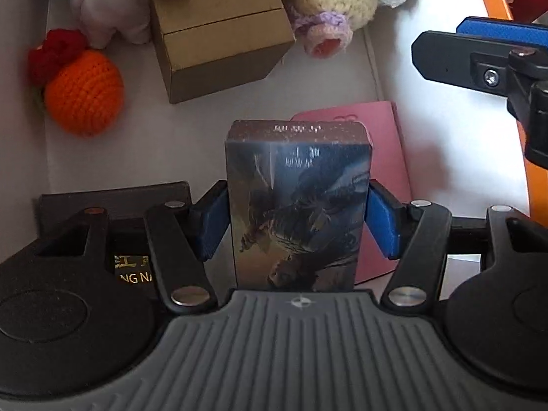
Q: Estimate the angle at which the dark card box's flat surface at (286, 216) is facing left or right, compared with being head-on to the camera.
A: 0°
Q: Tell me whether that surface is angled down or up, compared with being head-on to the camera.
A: down
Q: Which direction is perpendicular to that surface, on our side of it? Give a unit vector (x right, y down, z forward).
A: [-0.04, 0.42, -0.91]
